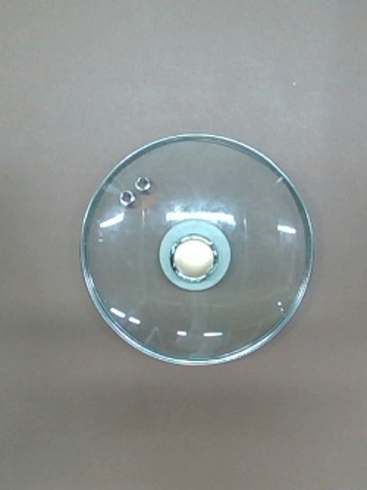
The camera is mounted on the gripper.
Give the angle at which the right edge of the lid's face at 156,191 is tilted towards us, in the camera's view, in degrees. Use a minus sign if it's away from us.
5
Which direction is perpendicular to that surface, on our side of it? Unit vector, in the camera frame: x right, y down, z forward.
x=-0.03, y=0.08, z=-1.00
